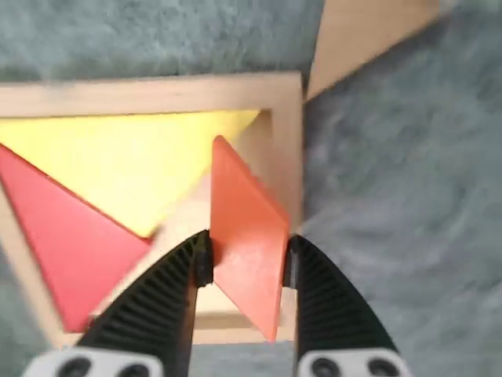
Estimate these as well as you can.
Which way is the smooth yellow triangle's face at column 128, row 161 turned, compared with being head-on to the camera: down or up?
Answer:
down
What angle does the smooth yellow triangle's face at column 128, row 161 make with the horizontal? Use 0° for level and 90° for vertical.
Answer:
1°
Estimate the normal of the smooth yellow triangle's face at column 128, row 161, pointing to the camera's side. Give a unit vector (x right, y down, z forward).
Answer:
x=-0.02, y=0.49, z=-0.87
